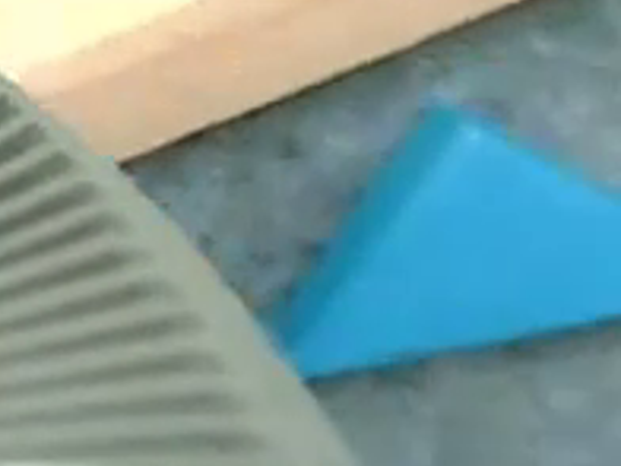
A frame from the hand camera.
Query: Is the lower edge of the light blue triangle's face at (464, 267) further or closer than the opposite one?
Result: Further.
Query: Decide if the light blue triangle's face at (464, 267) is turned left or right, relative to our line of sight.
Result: Right.
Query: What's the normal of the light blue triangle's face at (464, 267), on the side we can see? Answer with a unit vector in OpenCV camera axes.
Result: [0.25, 0.44, -0.86]
